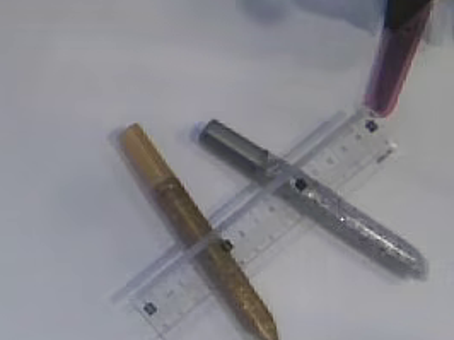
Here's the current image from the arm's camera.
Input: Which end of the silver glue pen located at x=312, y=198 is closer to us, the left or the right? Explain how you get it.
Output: Ends: left x=206, y=126; right x=426, y=275
Axis, right to left (right, down, forward): (-0.80, -0.59, -0.12)
Result: Left.
